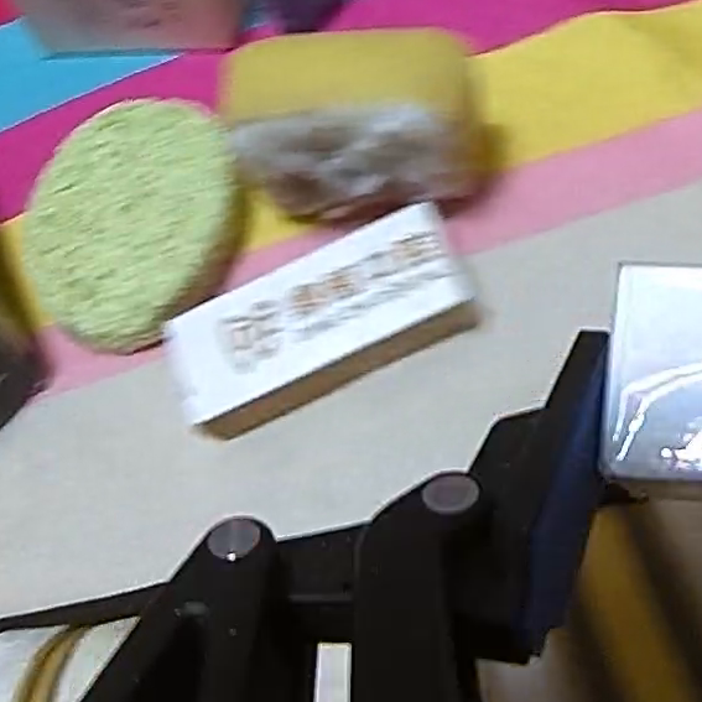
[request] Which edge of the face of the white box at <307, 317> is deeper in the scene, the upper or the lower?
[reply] Upper
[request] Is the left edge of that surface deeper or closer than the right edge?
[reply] Deeper
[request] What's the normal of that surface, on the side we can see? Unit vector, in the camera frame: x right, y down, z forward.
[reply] x=-0.28, y=-0.32, z=-0.90
